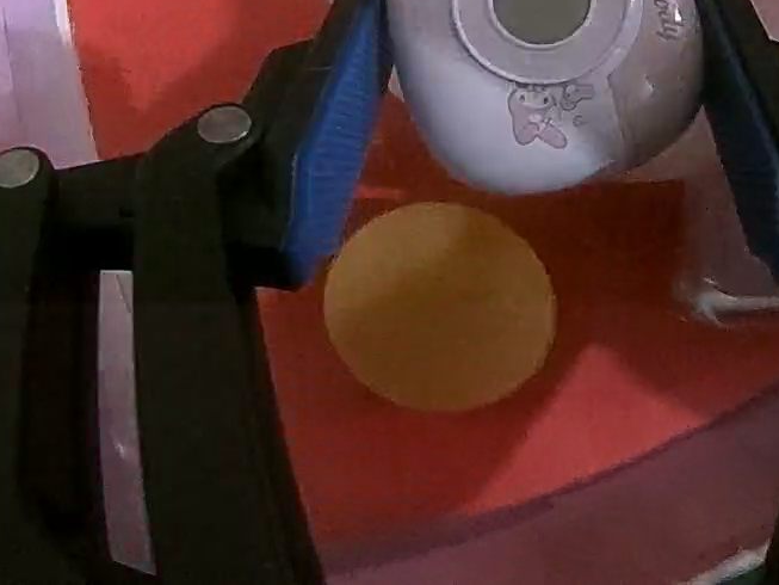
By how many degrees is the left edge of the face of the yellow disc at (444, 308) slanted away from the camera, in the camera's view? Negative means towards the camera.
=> 2
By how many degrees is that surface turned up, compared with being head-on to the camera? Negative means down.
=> -3
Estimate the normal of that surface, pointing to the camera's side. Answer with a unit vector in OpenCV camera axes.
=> x=-0.10, y=0.03, z=-0.99
